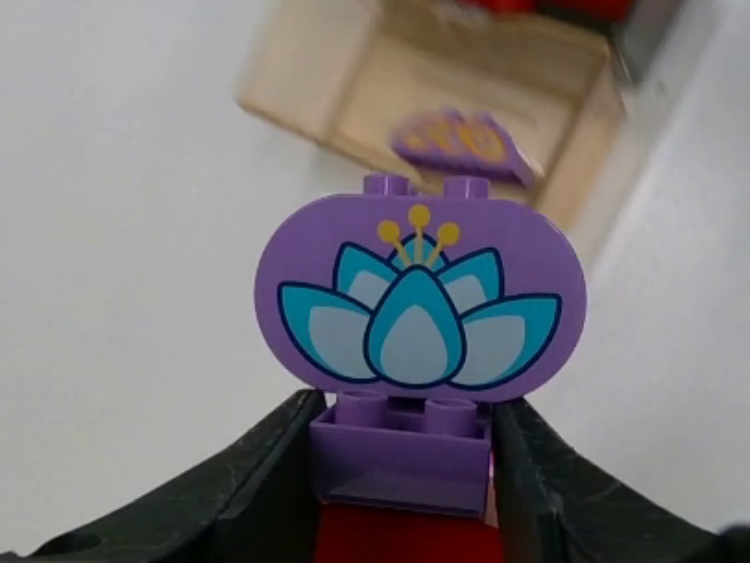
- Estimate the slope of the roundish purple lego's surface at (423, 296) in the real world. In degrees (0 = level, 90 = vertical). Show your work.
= Normal (right, down, forward): [-0.18, 0.05, -0.98]
Up: [-0.49, -0.12, -0.87]
Result: 21 deg
